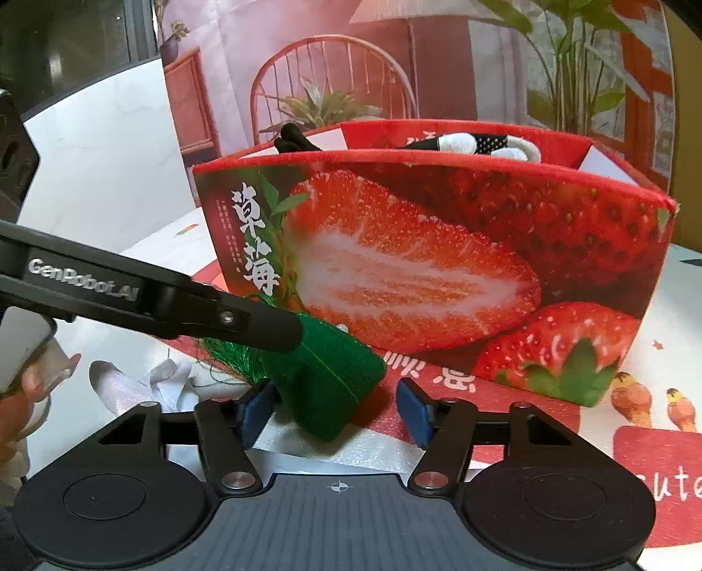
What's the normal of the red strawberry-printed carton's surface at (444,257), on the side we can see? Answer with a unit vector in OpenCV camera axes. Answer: x=-0.50, y=0.51, z=-0.70
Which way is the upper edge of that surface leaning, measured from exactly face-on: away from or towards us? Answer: towards us
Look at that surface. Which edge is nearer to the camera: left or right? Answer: the right edge
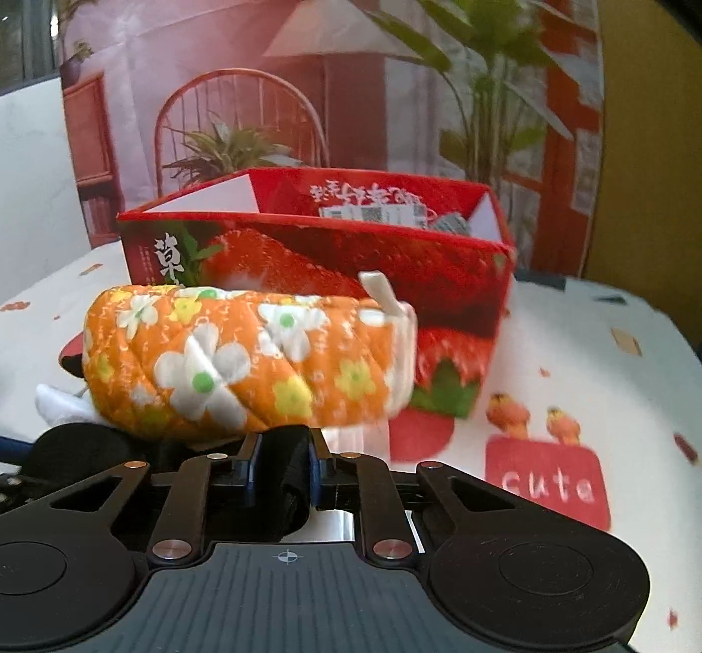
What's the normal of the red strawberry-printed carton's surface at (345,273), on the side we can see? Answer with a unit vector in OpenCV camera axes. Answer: x=-0.31, y=0.49, z=-0.81
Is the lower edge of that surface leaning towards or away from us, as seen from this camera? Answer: away from us
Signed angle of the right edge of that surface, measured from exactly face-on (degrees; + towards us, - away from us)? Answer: 20
